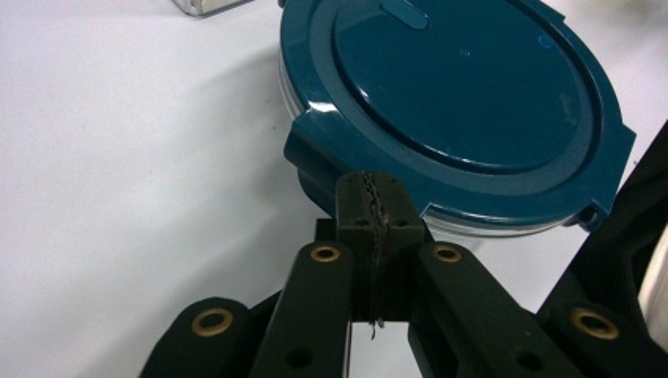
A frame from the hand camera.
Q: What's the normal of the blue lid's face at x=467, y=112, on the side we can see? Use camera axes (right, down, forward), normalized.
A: x=0.21, y=-0.42, z=-0.88
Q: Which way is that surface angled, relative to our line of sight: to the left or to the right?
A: Right.
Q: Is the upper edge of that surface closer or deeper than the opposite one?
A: Deeper.
